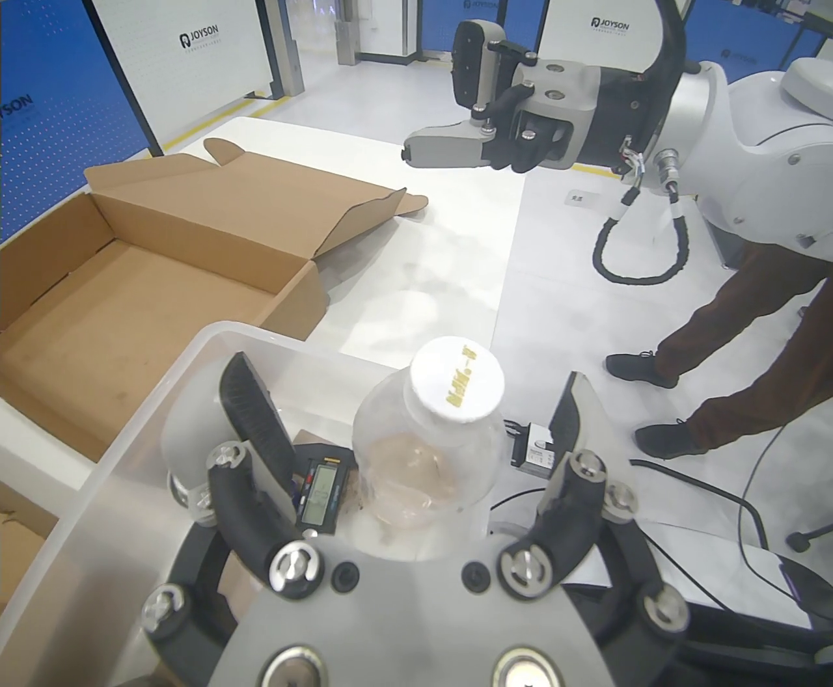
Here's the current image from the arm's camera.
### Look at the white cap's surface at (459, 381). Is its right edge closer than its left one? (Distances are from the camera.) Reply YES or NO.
NO

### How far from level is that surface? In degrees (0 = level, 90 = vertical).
1 deg.

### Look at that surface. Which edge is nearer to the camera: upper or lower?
Lower.

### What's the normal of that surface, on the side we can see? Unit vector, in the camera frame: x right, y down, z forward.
(0.09, -0.58, -0.81)

